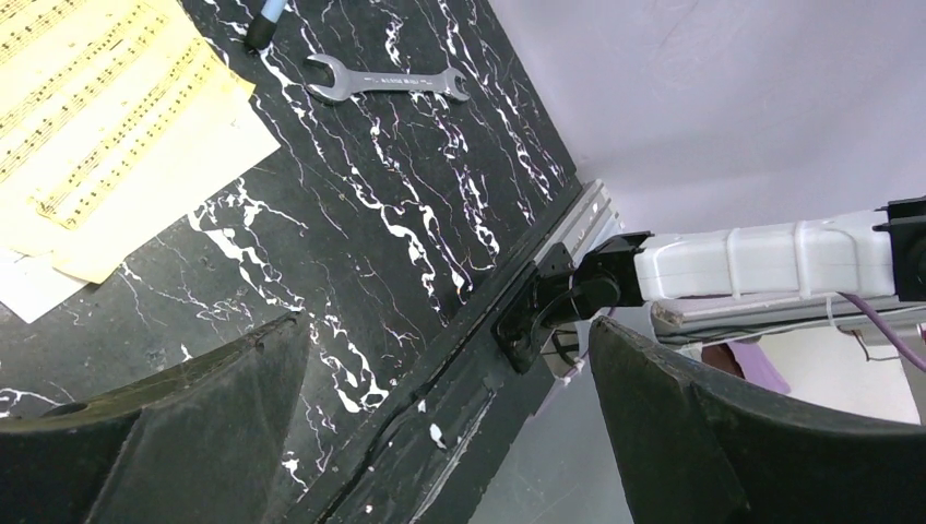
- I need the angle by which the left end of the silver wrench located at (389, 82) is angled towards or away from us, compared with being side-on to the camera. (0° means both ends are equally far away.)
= Towards by 45°
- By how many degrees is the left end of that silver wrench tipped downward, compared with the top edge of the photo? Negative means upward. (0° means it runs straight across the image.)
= -1
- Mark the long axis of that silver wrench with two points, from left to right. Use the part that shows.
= (306, 81) and (469, 84)
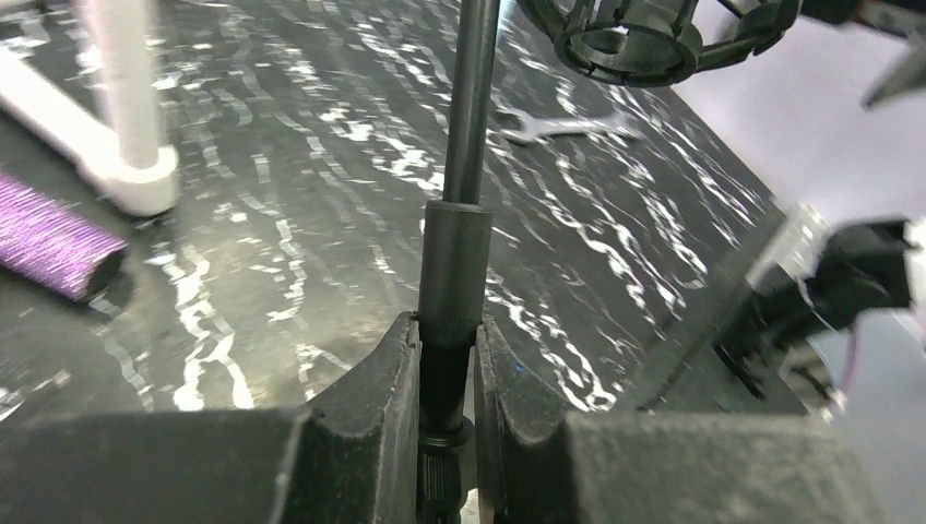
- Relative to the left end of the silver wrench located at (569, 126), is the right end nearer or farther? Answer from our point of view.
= Farther
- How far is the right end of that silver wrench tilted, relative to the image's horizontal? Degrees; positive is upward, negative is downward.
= 3
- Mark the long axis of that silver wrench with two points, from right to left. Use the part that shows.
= (643, 122) and (500, 130)
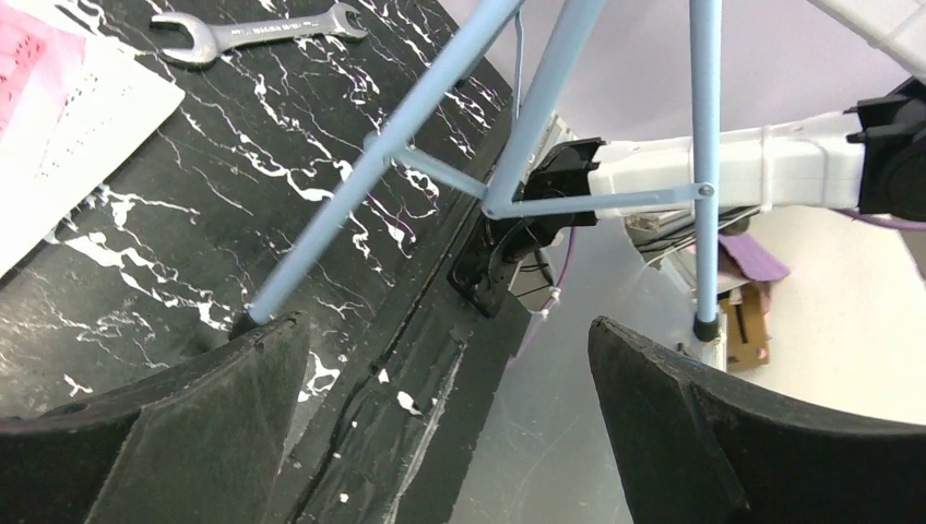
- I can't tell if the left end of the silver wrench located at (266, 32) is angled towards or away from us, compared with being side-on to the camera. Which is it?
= Towards
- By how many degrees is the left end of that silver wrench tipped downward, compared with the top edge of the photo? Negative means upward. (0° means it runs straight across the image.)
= 7
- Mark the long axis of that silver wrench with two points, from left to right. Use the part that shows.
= (157, 45) and (364, 21)
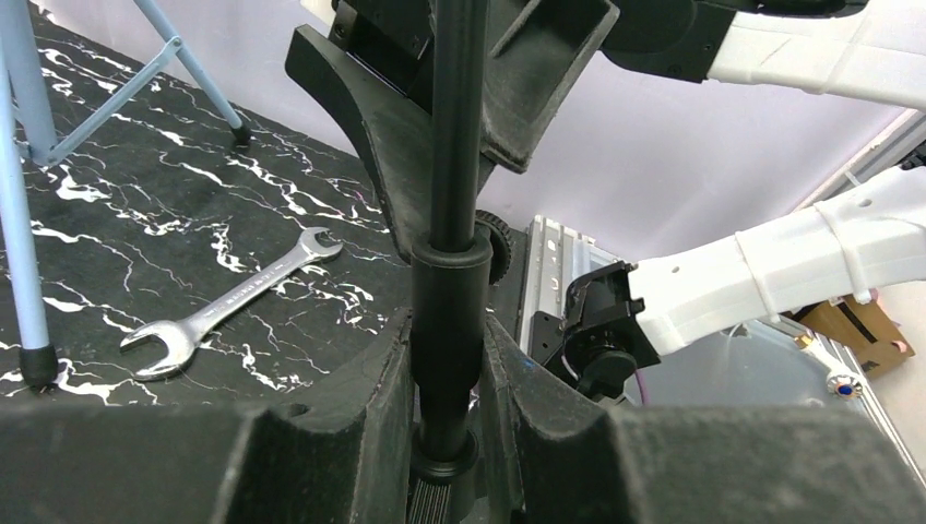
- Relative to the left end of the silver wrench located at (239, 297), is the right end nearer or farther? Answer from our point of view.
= Farther
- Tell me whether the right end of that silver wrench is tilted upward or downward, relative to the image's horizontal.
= Up
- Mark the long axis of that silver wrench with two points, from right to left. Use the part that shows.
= (332, 233) and (129, 373)
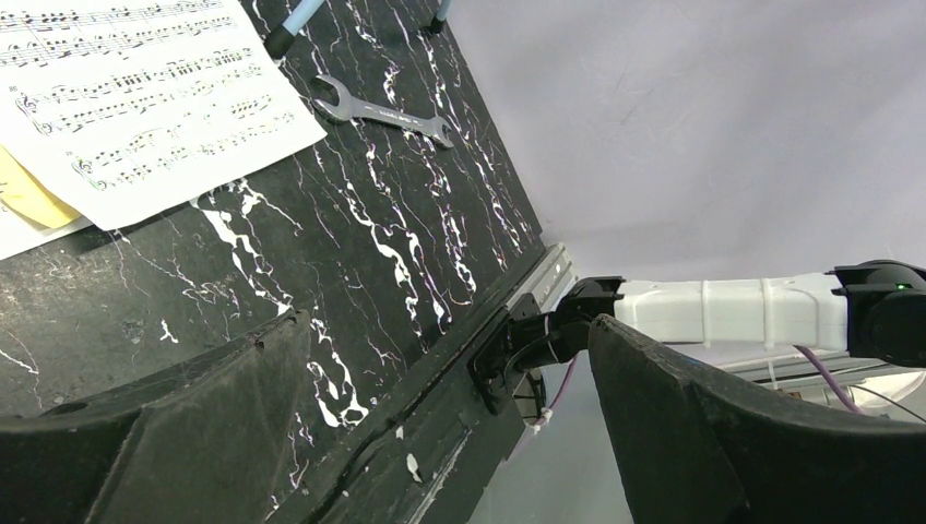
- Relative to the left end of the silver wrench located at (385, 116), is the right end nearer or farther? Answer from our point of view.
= Farther
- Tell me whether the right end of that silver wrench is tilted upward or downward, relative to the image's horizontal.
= Down
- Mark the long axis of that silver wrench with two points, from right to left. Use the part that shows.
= (456, 134) and (311, 97)
